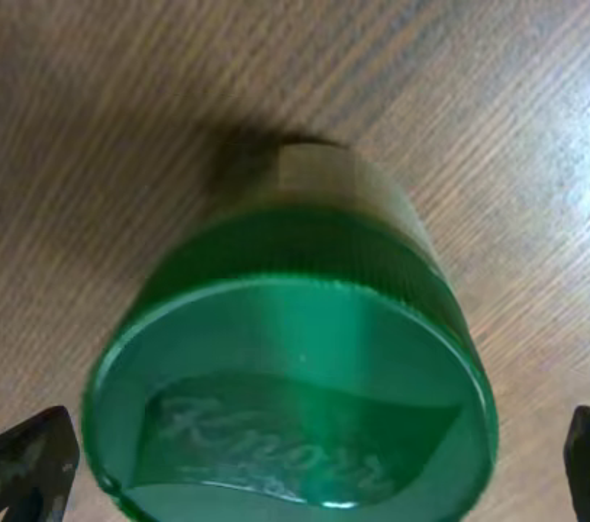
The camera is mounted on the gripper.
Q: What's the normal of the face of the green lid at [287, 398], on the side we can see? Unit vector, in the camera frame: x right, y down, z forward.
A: [-0.08, 0.42, -0.90]
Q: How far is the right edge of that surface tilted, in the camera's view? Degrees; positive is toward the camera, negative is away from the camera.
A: 6
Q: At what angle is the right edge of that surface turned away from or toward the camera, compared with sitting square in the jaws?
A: 0 degrees
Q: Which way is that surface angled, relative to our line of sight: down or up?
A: Down
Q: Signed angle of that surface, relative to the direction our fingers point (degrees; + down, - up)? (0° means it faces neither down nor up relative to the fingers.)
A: 0
